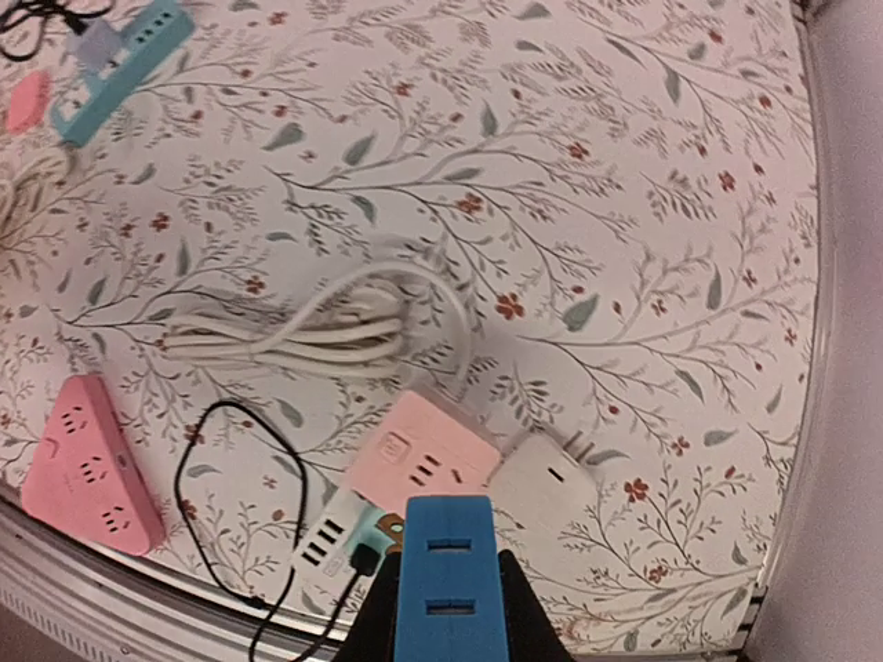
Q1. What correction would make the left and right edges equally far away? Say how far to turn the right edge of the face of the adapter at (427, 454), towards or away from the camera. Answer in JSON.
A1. {"turn": "away", "degrees": 3}

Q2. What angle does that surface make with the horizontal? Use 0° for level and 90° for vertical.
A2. 1°

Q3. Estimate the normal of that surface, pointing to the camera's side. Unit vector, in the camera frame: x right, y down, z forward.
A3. x=-0.02, y=-0.06, z=-1.00

